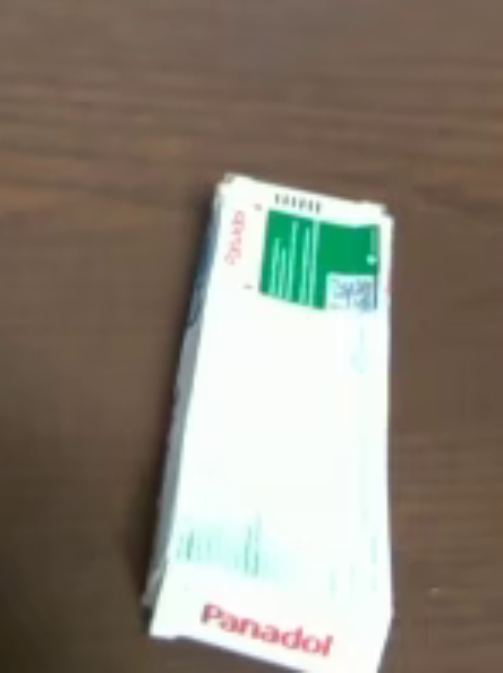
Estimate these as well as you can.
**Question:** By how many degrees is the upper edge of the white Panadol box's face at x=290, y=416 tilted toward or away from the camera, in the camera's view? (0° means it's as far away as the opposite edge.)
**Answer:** 31° away.

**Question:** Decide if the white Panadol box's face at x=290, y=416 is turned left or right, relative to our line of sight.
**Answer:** Right.

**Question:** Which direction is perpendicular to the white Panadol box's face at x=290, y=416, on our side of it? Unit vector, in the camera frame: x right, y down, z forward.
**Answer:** x=0.23, y=-0.56, z=-0.80

